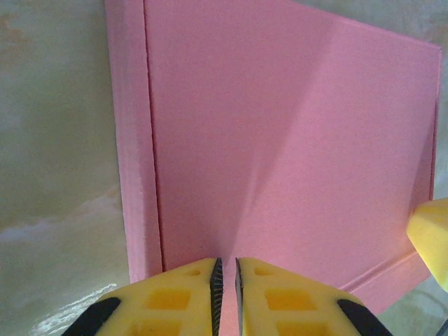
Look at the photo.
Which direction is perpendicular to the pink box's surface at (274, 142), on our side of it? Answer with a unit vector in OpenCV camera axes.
[0.51, 0.09, -0.85]

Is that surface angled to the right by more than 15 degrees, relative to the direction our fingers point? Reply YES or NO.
YES

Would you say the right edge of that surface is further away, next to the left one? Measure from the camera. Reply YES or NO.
YES

